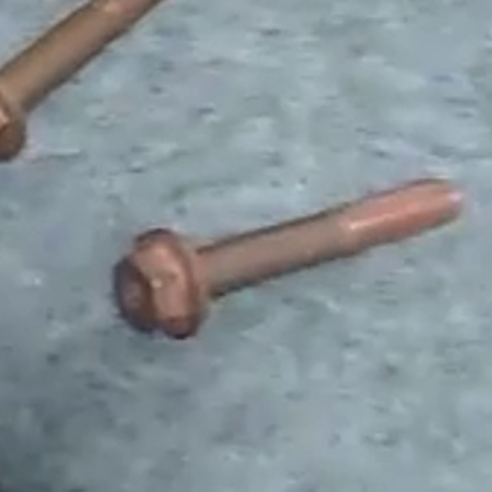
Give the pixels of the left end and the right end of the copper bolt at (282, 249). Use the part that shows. (114, 297) and (462, 198)
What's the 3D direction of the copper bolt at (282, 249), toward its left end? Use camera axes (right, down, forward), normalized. [-0.78, 0.23, -0.59]
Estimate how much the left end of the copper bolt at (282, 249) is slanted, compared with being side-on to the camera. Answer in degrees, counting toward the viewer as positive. 38
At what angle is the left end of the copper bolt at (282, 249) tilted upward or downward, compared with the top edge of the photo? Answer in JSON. {"direction": "down", "degrees": 16}
